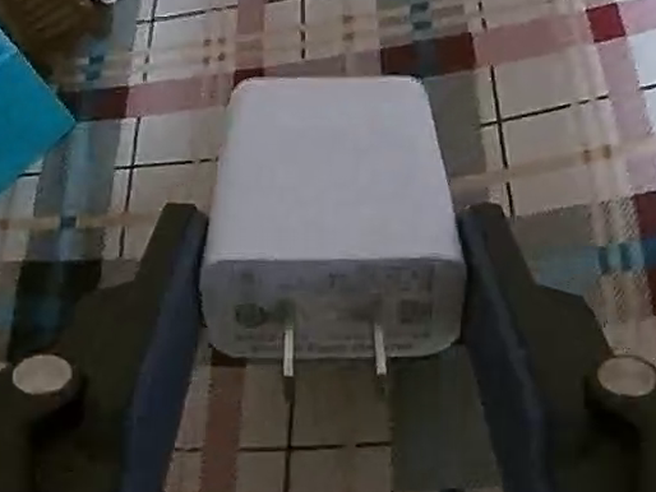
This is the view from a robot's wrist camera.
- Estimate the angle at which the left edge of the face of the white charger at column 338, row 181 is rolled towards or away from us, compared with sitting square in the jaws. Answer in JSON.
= {"direction": "away", "degrees": 2}
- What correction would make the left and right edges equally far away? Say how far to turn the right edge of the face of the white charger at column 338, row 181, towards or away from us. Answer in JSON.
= {"turn": "away", "degrees": 2}
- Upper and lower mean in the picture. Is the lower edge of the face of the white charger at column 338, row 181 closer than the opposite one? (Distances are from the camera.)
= yes
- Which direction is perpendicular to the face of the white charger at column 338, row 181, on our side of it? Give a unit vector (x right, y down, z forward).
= [-0.03, -0.65, -0.76]
